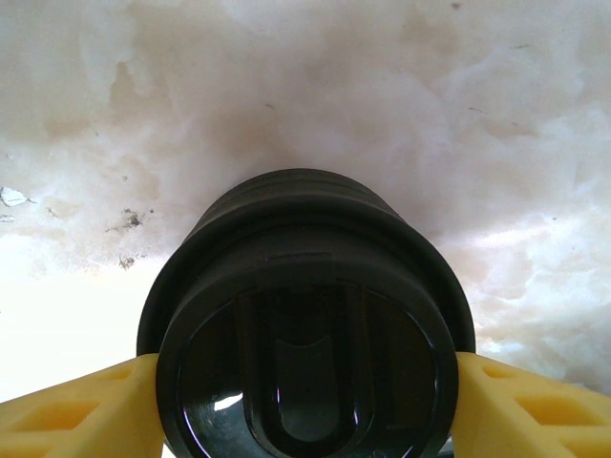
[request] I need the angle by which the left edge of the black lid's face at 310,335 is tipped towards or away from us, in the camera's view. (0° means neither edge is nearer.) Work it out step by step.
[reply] Normal (right, down, forward): x=0.03, y=0.19, z=-0.98
Result: 3 deg towards
